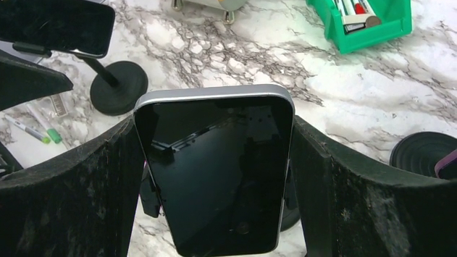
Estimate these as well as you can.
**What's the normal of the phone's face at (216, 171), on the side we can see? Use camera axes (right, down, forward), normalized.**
[0.00, 0.62, -0.78]

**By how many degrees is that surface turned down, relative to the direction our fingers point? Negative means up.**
-20

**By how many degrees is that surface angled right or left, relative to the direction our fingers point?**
0°

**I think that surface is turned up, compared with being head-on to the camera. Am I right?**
no

